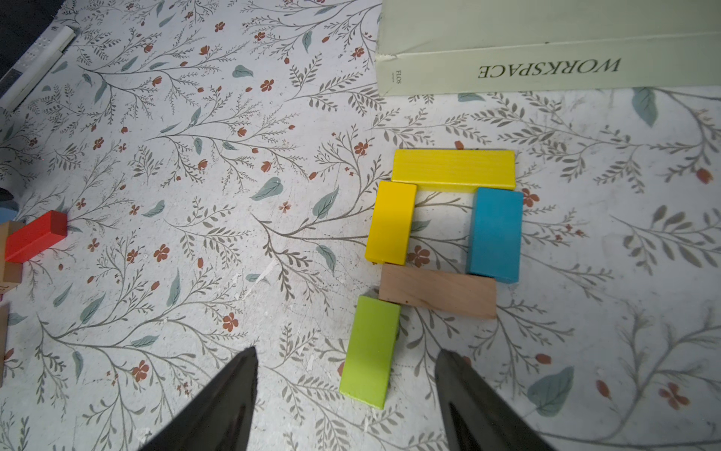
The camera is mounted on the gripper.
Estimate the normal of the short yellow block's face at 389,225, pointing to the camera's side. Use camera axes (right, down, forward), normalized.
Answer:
x=-0.16, y=-0.30, z=-0.94
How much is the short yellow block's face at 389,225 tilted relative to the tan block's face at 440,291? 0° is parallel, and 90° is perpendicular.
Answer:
1°
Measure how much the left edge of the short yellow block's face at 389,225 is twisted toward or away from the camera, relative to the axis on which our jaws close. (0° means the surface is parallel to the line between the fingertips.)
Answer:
12° away from the camera
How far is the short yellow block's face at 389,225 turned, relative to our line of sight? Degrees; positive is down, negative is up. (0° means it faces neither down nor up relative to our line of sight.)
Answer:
-17
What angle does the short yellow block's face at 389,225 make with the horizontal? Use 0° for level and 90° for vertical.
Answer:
1°
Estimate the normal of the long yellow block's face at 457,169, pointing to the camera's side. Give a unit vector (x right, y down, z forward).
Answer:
x=-0.17, y=-0.31, z=-0.94
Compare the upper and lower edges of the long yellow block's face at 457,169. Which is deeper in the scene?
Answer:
the upper edge
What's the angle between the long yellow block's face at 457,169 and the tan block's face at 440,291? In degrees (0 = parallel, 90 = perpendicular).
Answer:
0°
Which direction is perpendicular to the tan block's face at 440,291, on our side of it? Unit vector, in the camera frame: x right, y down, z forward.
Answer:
x=-0.17, y=-0.31, z=-0.94
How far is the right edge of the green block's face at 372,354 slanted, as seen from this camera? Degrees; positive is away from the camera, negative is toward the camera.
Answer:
-7
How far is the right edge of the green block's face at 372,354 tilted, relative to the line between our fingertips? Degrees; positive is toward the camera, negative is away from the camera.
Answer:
12
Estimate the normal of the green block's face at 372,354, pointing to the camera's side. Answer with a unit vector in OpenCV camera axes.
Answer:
x=-0.17, y=-0.32, z=-0.93
